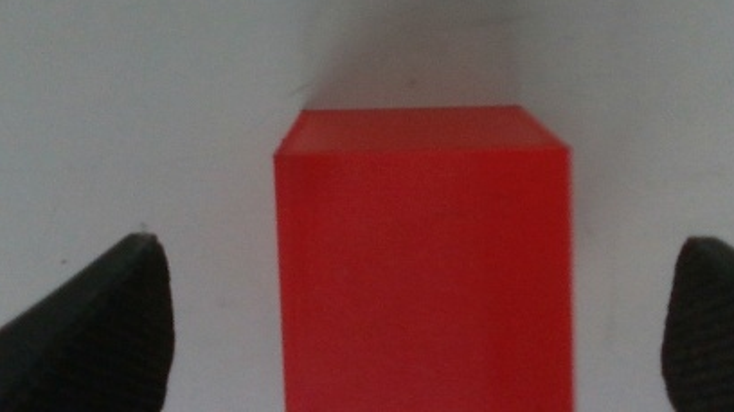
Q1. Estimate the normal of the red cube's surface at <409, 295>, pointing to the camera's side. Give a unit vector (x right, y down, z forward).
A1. [0.00, 0.18, -0.98]

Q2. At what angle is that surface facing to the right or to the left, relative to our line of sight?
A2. to the right by 3 degrees

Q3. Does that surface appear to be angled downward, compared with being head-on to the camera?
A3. yep

